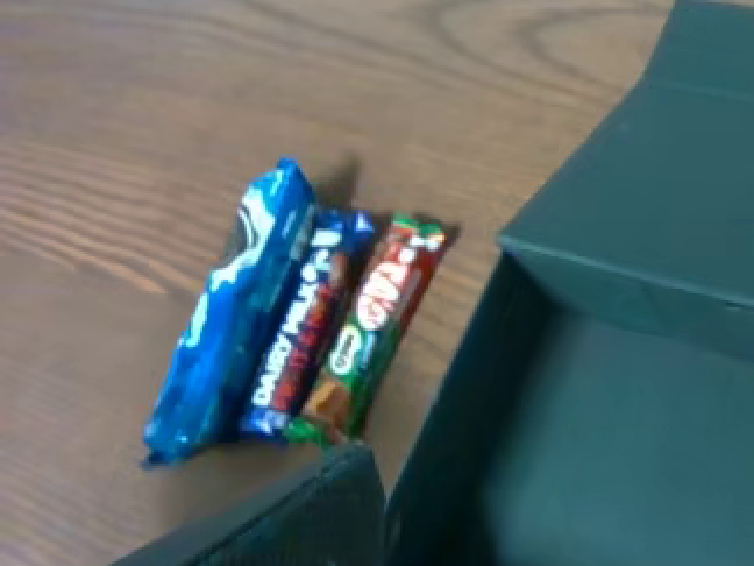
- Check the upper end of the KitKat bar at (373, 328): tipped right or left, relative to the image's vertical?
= Right.
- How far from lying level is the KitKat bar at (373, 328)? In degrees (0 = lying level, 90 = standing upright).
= 1°.
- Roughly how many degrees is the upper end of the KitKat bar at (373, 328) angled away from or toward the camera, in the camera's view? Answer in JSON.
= {"direction": "away", "degrees": 10}
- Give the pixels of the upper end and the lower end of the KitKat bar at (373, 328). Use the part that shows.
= (424, 218) and (317, 447)
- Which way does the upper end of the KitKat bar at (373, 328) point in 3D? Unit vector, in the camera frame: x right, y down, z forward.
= (0.38, -0.90, 0.22)
